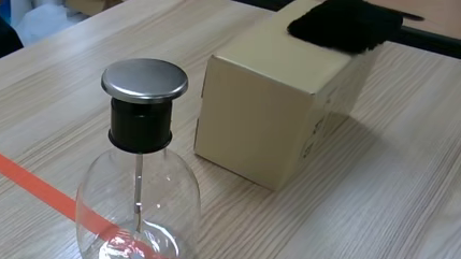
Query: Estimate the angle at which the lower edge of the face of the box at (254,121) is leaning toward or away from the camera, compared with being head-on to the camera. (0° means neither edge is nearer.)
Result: away from the camera by 26°
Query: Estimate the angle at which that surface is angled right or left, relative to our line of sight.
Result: left by 29°
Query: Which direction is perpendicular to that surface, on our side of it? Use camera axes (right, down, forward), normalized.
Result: (-0.48, 0.41, -0.77)
